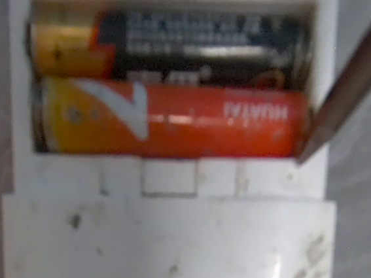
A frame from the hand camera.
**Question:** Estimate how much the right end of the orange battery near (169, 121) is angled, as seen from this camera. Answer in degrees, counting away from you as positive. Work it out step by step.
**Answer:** Ends: right (305, 129); left (32, 114)
Axis, left to right (right, down, forward): [1.00, 0.06, 0.03]
Result: 0

